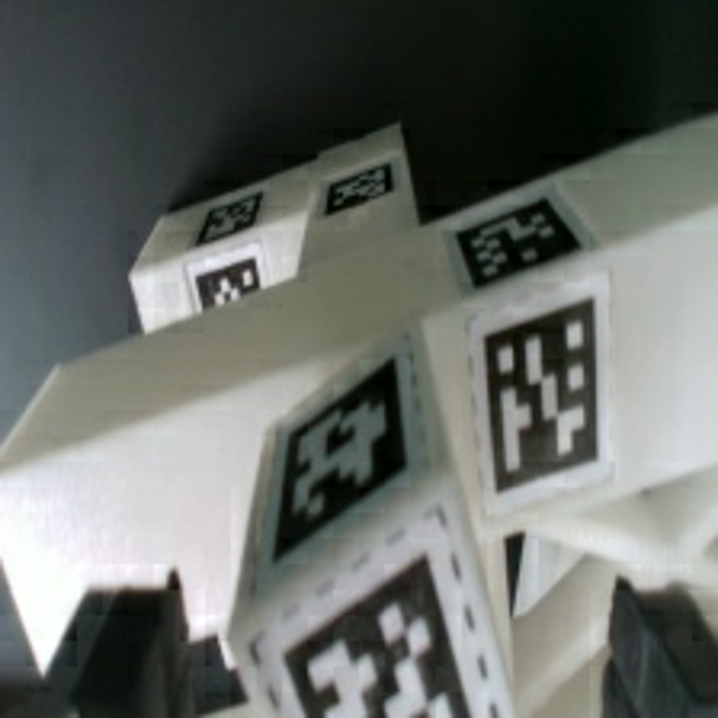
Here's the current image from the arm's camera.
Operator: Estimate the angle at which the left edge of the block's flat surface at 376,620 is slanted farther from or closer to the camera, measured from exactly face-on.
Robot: Closer by 4 degrees
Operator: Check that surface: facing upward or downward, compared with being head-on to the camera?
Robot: Down
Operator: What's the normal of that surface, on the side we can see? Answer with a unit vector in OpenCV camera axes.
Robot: (0.02, 0.37, -0.93)
